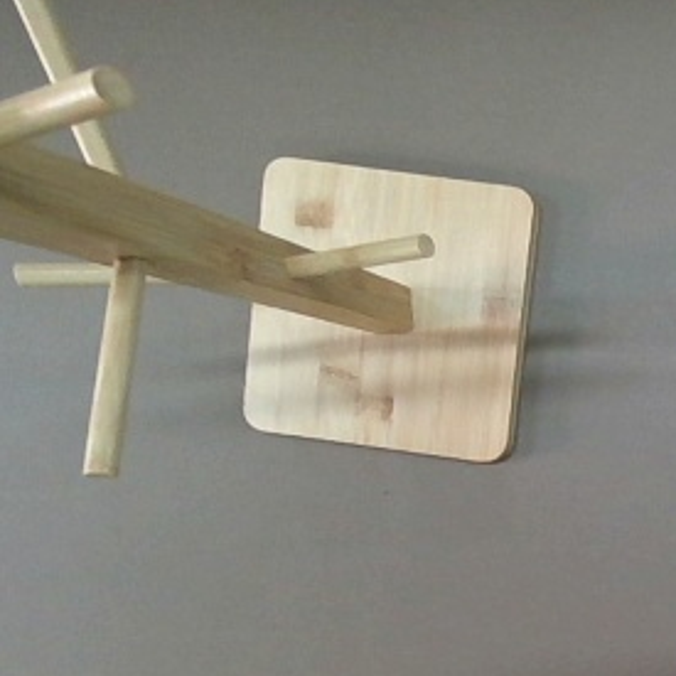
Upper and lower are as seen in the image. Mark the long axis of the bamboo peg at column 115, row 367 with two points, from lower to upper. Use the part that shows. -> column 99, row 476 and column 132, row 257
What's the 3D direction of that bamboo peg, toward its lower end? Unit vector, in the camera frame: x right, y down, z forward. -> x=-0.11, y=0.90, z=-0.42
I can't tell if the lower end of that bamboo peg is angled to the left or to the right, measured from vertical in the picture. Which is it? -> to the left
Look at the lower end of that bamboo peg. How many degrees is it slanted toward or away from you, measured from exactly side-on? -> 21 degrees toward me
